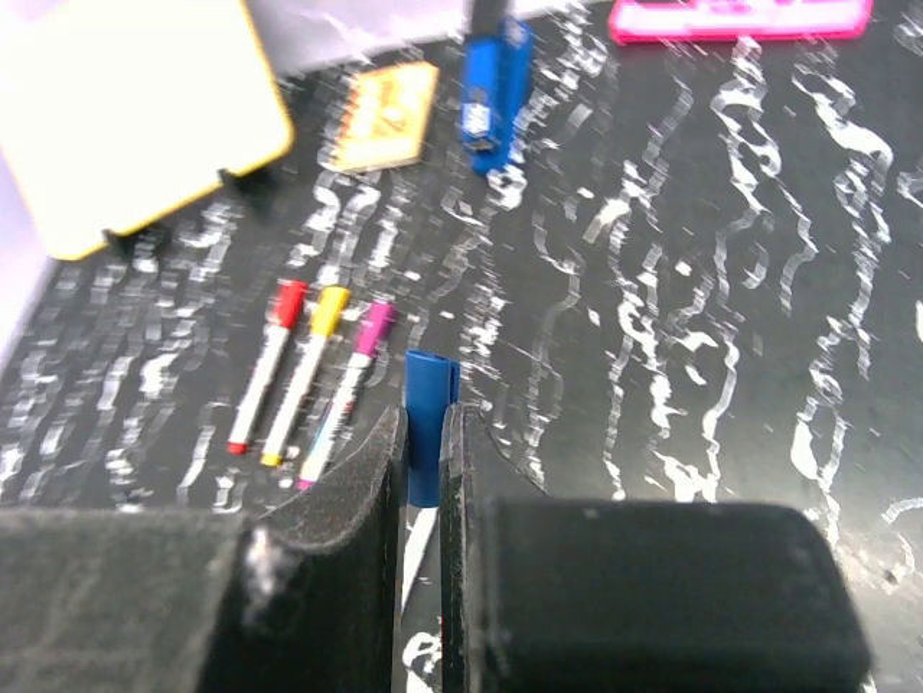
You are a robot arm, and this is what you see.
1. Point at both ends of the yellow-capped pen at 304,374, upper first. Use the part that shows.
339,286 and 267,465
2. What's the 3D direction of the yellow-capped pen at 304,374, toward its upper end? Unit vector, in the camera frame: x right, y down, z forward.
(0.28, -0.90, 0.32)
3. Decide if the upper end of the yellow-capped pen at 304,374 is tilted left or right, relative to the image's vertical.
Right
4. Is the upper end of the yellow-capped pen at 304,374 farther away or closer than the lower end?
Farther away
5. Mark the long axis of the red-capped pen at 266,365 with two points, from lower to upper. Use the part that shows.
232,452 and 299,281
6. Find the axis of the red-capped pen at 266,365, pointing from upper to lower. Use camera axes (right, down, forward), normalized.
(-0.25, 0.91, -0.32)
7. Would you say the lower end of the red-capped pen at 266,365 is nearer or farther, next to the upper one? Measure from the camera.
Nearer
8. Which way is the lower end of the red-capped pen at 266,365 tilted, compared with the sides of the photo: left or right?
Left
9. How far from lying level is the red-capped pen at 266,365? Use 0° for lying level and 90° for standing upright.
0 deg
